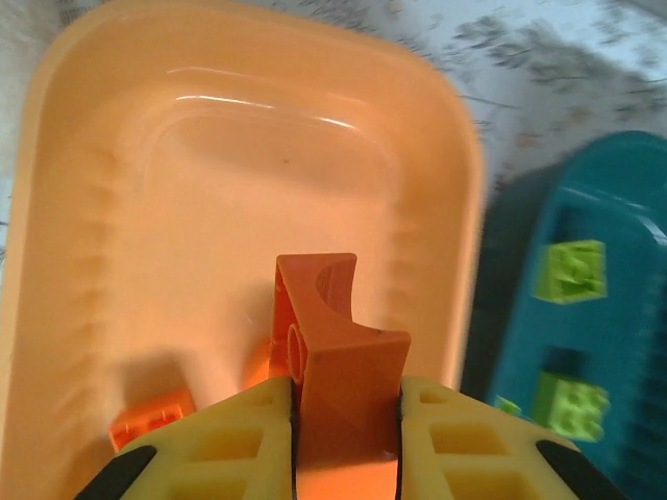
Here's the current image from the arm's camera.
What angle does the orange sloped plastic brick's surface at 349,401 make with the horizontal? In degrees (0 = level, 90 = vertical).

15 degrees

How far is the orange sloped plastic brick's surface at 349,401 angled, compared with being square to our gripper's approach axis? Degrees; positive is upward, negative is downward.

8

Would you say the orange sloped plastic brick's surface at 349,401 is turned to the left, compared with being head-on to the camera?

no

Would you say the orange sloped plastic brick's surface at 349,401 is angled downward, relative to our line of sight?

yes

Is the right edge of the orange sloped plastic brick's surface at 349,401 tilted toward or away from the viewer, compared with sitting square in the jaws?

away

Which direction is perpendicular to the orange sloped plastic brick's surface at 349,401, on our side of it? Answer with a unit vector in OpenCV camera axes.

[0.25, 0.30, -0.92]

